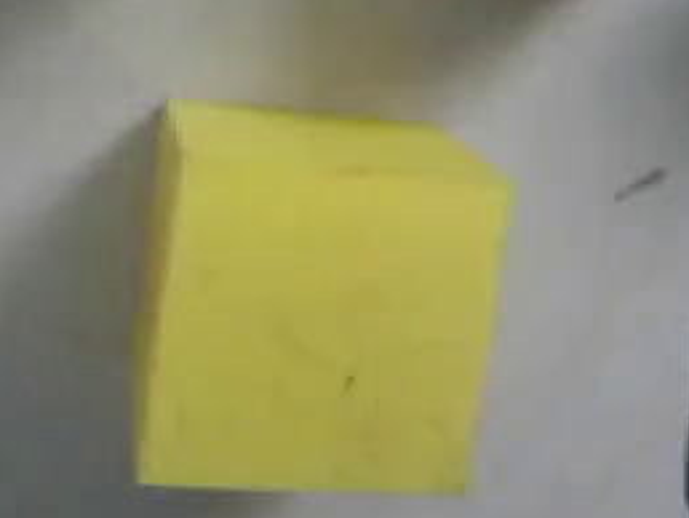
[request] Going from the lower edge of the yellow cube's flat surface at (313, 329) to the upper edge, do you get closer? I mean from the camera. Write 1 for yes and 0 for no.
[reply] 1
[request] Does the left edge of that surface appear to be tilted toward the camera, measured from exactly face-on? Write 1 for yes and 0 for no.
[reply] 1
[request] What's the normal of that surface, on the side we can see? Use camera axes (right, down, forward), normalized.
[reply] (0.18, 0.26, -0.95)
